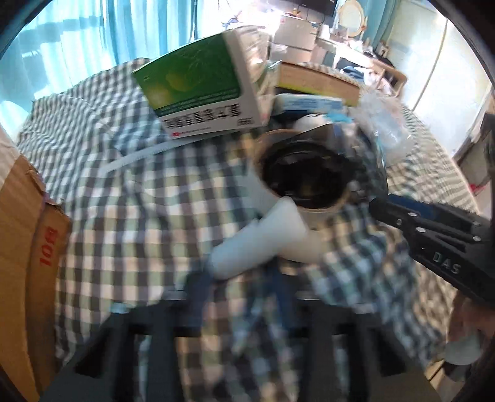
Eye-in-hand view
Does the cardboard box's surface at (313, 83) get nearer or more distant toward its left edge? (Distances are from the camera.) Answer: nearer
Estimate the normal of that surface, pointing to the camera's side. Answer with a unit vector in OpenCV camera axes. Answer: (0.13, 0.43, -0.89)
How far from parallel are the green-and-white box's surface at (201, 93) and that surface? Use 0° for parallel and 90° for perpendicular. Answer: 36°
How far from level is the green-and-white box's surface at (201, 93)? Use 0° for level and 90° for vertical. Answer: 88°
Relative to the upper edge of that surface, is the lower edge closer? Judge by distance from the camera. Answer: no
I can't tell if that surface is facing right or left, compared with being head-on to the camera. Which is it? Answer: left
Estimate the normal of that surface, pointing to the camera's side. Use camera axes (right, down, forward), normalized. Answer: (-0.19, 0.82, -0.54)
